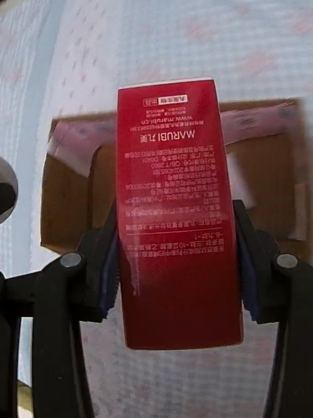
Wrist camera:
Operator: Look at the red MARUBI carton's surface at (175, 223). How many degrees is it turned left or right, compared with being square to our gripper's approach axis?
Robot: Left by 5 deg.
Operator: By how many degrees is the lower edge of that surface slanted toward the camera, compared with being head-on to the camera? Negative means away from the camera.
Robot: 1
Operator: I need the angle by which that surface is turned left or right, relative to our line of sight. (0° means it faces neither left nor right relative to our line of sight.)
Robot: Left by 3 deg.
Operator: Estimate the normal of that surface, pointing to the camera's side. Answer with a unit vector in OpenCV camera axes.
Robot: (-0.12, -0.07, -0.99)
